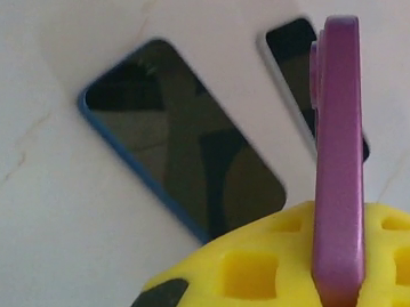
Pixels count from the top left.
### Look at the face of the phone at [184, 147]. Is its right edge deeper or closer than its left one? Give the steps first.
Normal (right, down, forward): x=0.57, y=-0.16, z=-0.81
Result: Deeper

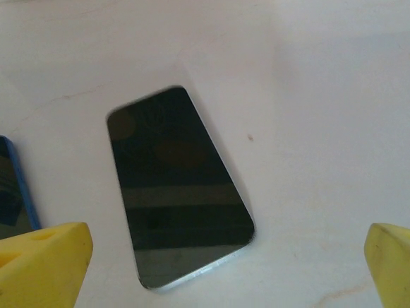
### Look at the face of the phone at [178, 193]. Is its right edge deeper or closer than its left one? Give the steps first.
Normal (right, down, forward): x=-0.21, y=-0.55, z=-0.81
Result: Closer

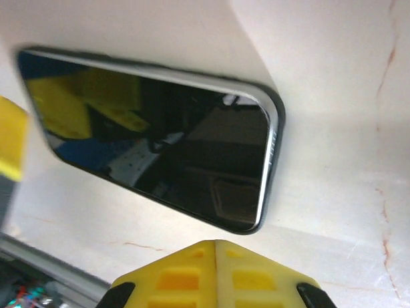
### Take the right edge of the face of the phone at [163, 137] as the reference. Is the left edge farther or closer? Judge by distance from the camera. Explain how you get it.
Normal (right, down, forward): x=-0.47, y=0.44, z=-0.77
Result: Farther

